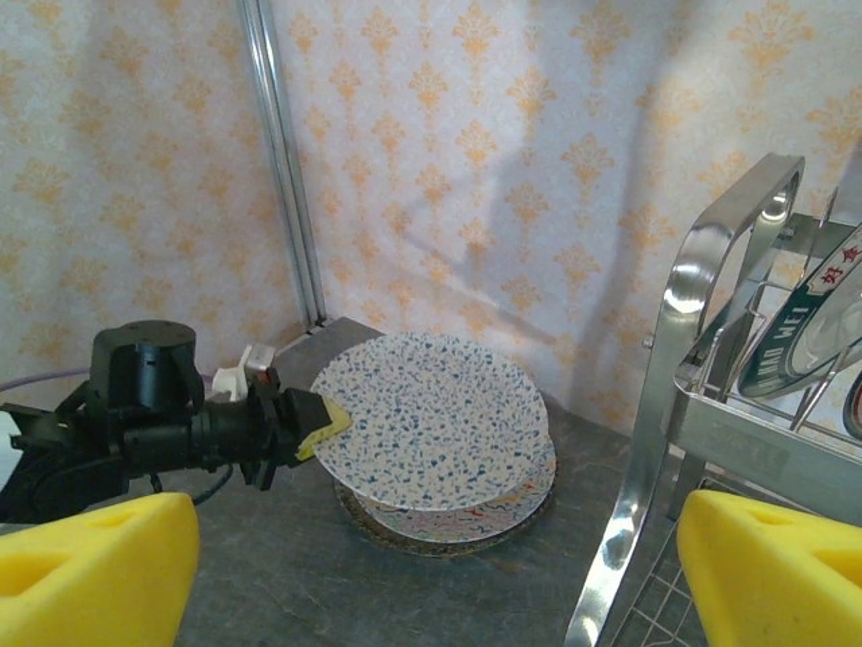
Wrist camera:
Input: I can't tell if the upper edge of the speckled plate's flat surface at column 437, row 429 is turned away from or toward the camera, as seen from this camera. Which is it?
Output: Away.
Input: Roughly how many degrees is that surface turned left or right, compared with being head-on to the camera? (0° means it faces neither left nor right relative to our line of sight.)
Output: 1 deg right.
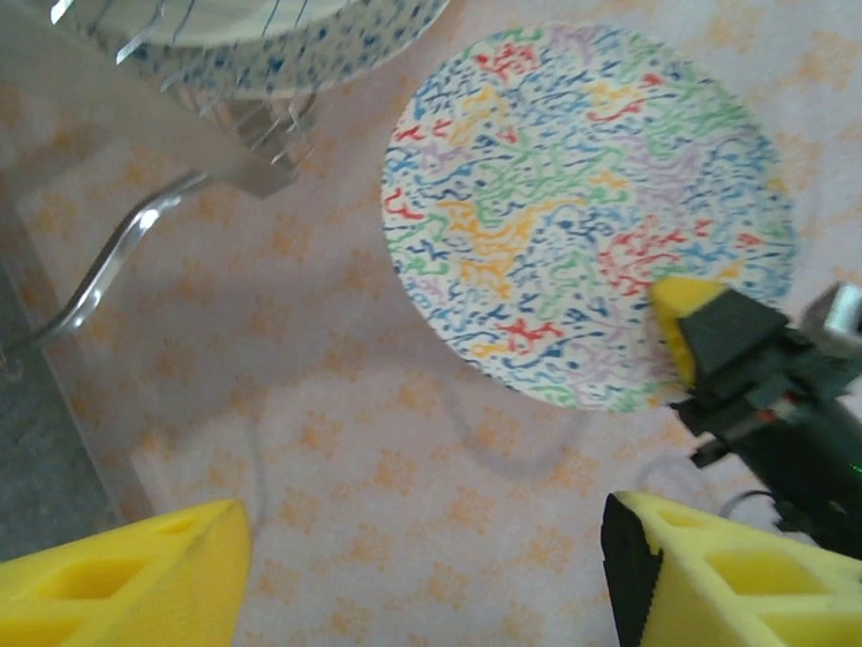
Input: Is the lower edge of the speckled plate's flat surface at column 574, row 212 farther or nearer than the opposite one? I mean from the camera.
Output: Nearer.
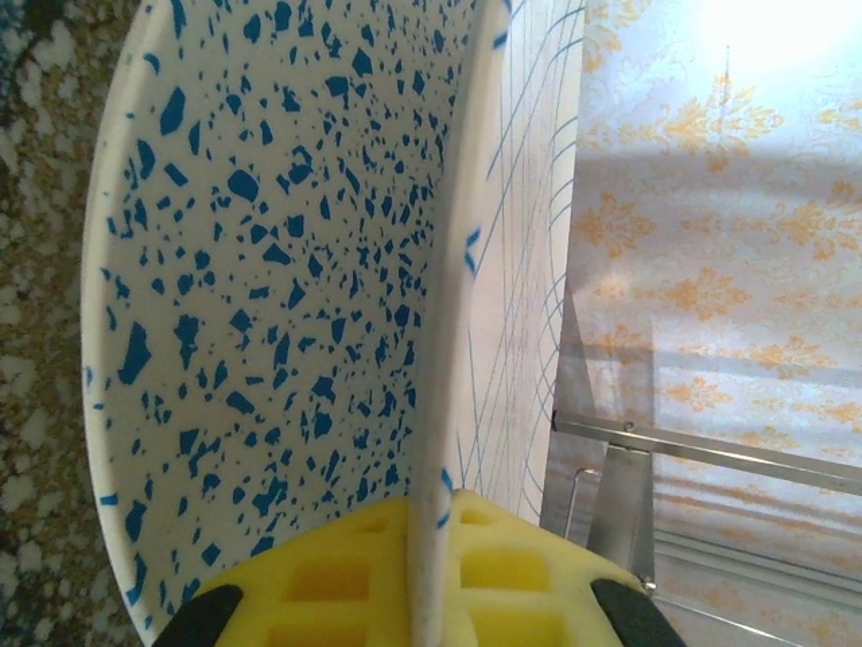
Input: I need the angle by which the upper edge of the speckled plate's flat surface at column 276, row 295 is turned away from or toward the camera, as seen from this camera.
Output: 9 deg toward.
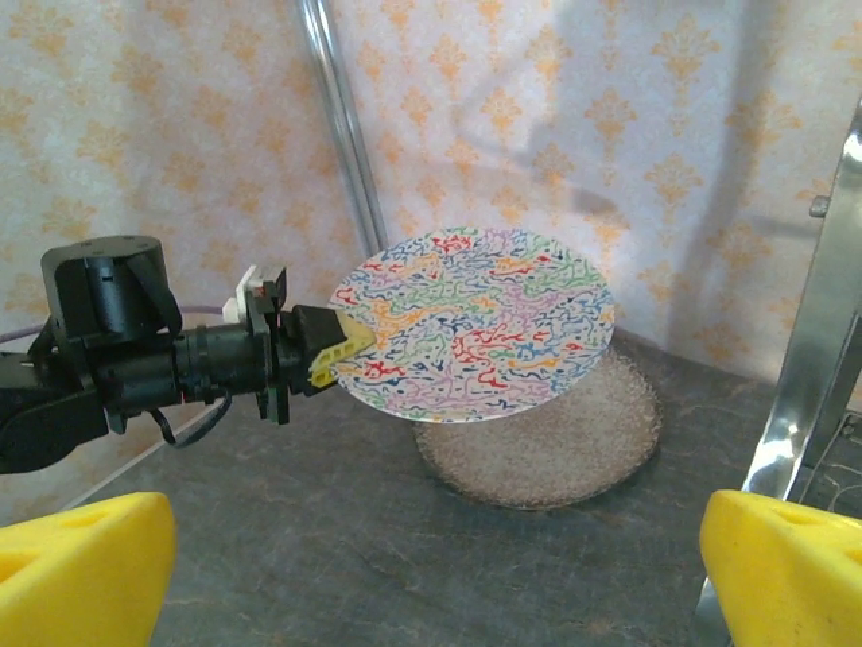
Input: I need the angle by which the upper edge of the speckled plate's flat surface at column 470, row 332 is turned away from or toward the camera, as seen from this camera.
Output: 47 deg away.
